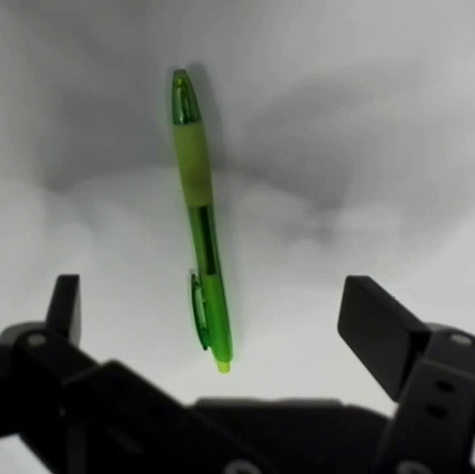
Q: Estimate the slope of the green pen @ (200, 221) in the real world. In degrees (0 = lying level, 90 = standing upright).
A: 1°
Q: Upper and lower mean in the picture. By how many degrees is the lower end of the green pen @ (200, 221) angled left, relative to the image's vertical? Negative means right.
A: -7
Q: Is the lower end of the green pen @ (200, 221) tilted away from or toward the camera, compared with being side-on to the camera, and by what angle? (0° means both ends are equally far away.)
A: Away from the camera by 32°
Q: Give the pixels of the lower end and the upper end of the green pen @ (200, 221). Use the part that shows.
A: (218, 373) and (182, 68)
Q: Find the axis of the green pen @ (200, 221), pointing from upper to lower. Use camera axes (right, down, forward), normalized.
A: x=0.06, y=0.86, z=0.51
